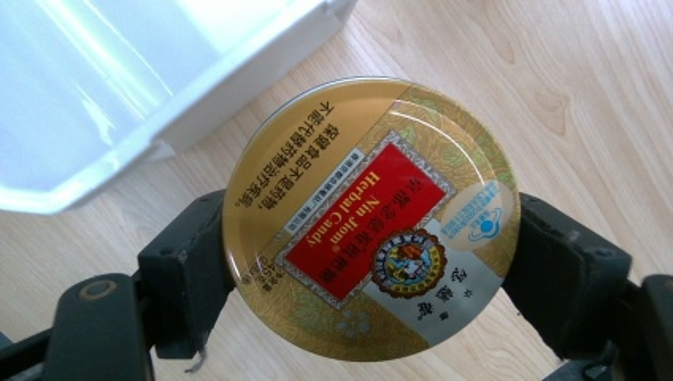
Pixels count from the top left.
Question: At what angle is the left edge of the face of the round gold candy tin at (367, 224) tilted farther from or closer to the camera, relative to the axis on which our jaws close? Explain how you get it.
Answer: Normal (right, down, forward): (0.03, 0.18, -0.98)
Line between the fingertips: (1.00, 0.01, 0.01)
Result: 1° closer to the camera.

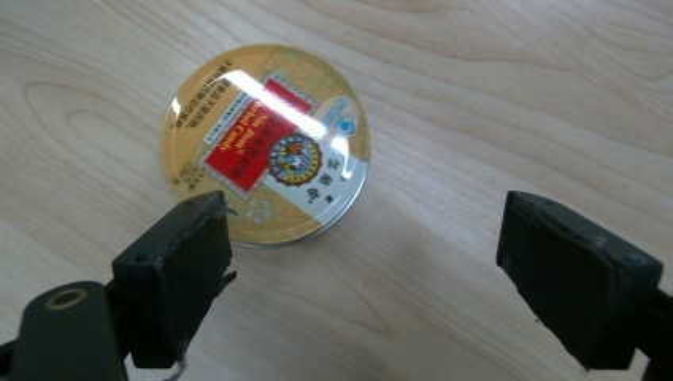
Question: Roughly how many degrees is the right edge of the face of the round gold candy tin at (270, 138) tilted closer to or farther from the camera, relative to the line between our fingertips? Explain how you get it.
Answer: Normal (right, down, forward): (0.03, -0.14, -0.99)
Line between the fingertips: (1.00, 0.01, 0.01)
Result: 1° farther from the camera.

